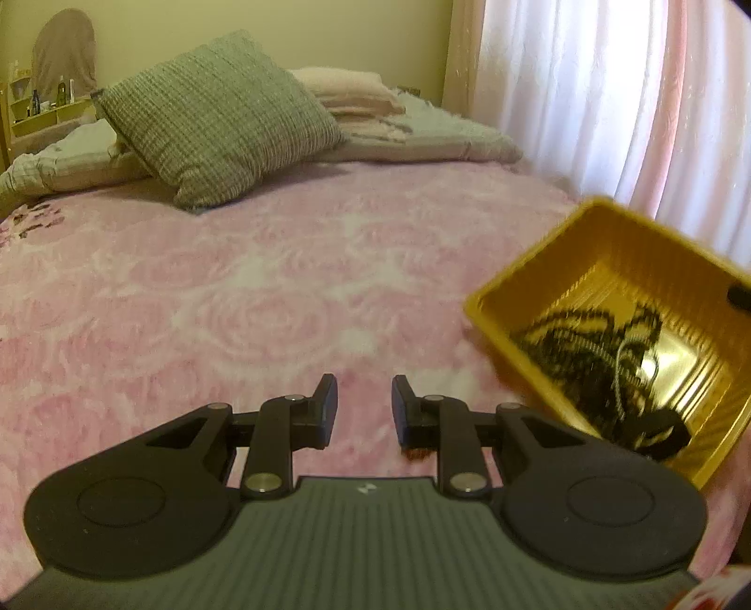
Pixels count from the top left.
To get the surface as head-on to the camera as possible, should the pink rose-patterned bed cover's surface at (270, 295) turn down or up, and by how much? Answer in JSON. {"turn": "down", "degrees": 55}
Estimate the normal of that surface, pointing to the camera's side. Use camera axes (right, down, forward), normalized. [0.12, -0.81, -0.58]
